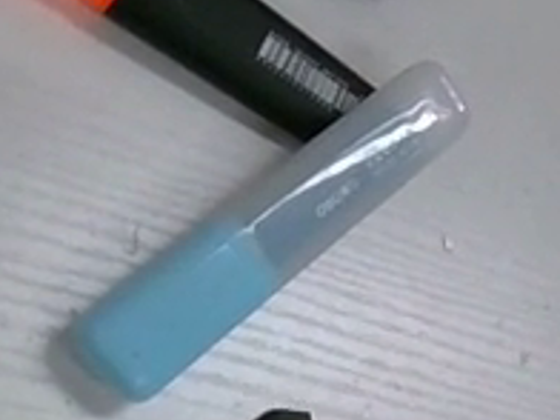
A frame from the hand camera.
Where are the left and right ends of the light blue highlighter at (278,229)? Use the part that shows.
(93,378) and (454,86)

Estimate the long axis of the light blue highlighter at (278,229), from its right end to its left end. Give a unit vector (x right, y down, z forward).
x=-0.72, y=0.58, z=-0.38

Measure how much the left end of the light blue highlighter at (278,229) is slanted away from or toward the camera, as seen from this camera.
22 deg toward

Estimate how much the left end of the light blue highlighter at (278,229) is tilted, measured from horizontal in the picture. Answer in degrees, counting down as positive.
39

